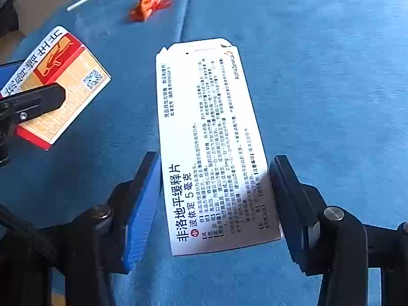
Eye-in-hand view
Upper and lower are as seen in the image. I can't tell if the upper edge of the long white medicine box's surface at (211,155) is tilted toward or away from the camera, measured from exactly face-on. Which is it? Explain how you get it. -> Normal (right, down, forward): x=-0.09, y=-0.33, z=-0.94
Result: away from the camera
